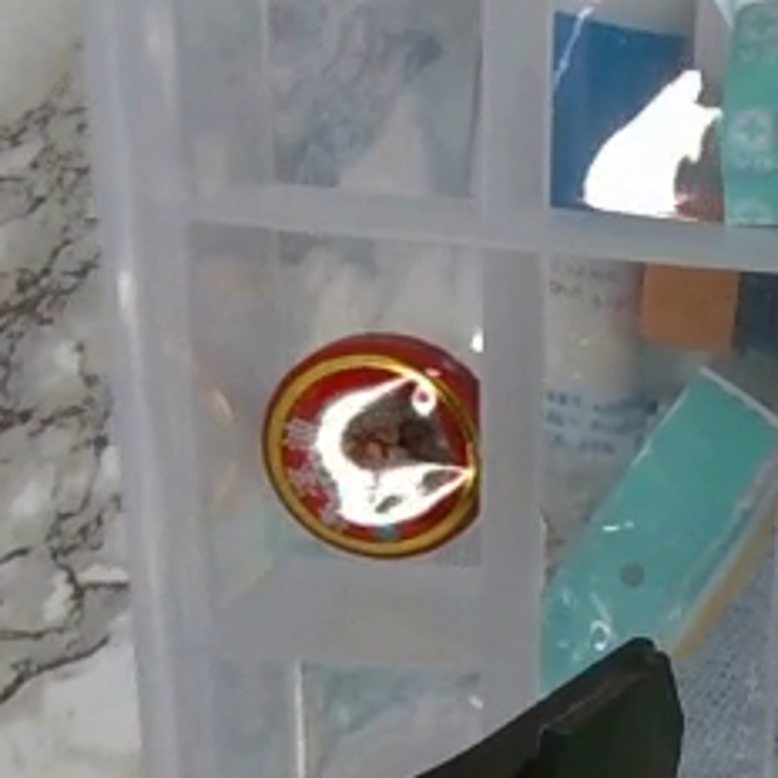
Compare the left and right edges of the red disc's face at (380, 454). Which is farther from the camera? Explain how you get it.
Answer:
Normal (right, down, forward): [-0.29, 0.24, -0.93]
Result: The left edge
